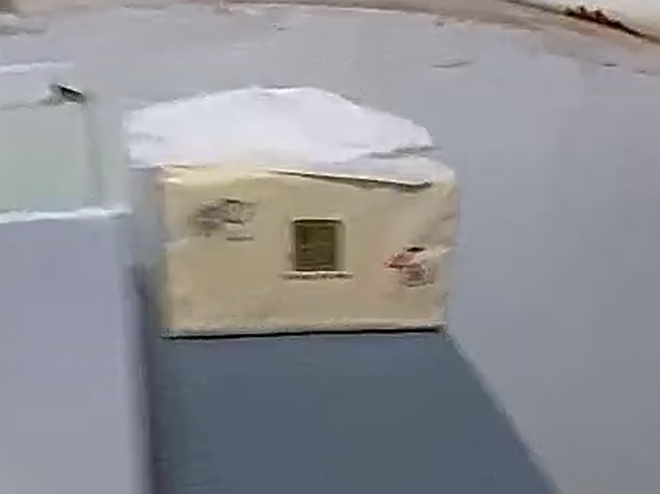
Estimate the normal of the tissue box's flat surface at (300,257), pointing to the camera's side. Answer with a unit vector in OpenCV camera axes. [0.32, 0.37, -0.87]
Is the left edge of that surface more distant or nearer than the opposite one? Nearer
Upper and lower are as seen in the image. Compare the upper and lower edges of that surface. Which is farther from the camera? Lower
